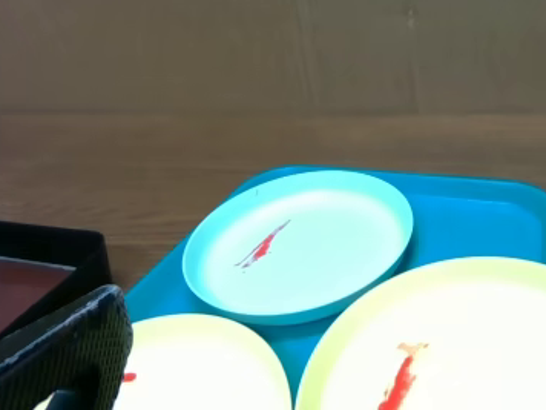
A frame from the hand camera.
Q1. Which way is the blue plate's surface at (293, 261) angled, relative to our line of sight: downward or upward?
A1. upward

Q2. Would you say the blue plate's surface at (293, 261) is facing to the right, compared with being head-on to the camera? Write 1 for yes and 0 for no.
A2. 0

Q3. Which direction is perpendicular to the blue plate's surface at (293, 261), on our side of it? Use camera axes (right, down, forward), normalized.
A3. x=-0.21, y=-0.84, z=-0.51

